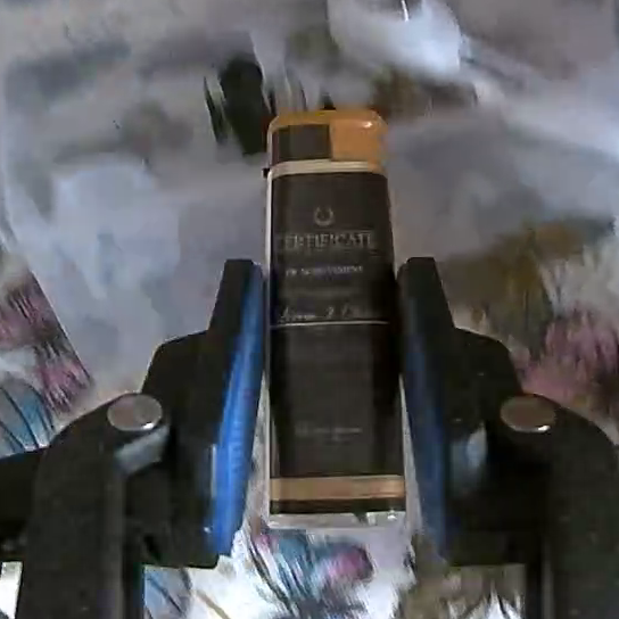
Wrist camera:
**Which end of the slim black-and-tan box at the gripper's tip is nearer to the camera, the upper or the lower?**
lower

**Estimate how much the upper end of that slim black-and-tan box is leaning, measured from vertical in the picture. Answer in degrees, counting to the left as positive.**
2

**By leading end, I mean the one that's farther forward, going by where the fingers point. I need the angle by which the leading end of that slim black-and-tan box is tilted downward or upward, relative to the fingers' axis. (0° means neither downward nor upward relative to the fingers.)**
up by 33 degrees

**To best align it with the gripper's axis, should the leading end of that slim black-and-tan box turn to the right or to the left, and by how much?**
turn it right by 2 degrees

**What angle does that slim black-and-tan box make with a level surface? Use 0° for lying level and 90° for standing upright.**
10 degrees

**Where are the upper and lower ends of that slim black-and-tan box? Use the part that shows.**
324,107 and 336,523

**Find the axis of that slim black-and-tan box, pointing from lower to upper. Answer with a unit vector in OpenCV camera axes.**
(-0.01, -0.91, 0.42)

